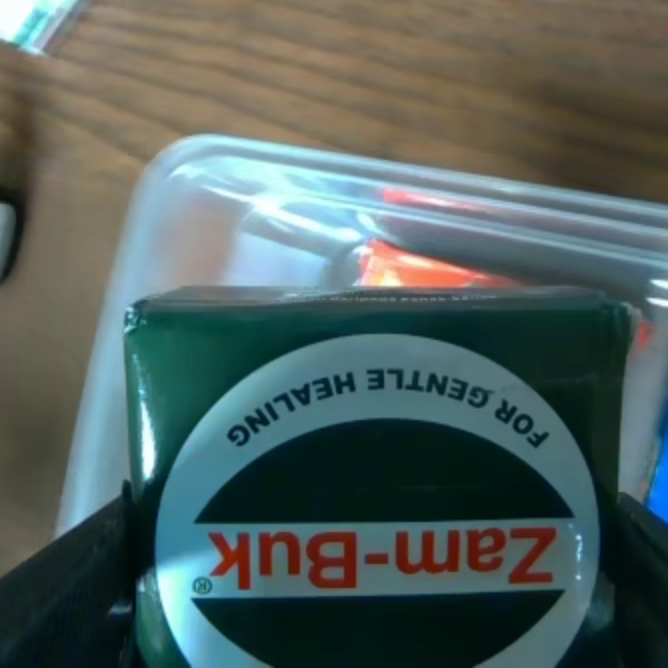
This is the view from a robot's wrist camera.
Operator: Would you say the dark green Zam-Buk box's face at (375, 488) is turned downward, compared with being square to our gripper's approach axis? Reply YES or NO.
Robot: NO
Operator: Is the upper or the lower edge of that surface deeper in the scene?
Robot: Lower
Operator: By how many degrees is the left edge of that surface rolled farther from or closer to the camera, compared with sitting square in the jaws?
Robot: 3 degrees closer
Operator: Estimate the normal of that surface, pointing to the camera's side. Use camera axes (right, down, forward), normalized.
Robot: (-0.03, 0.11, -0.99)
